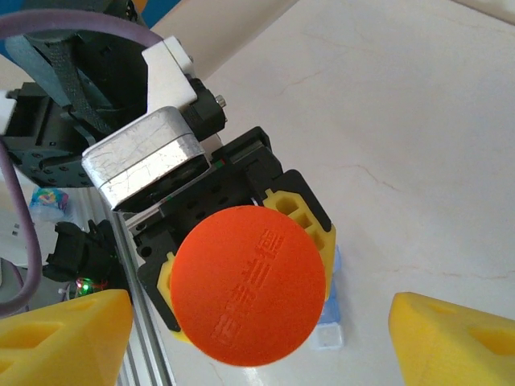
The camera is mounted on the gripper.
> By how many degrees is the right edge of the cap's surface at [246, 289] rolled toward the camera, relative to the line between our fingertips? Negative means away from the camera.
-1
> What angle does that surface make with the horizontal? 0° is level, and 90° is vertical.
27°
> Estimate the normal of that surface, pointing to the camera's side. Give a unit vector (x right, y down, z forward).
(0.01, -0.26, -0.97)
